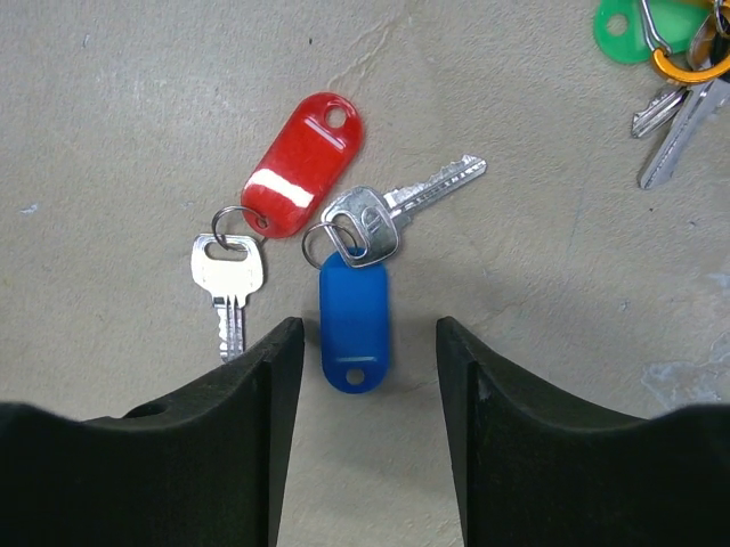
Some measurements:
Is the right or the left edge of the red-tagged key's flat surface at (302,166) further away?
left

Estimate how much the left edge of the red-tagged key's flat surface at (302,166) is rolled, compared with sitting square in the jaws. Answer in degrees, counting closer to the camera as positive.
-3

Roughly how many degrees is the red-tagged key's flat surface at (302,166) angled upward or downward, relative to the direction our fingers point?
40° up

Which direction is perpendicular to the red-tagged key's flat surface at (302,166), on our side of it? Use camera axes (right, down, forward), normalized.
[-0.08, 0.18, -0.98]

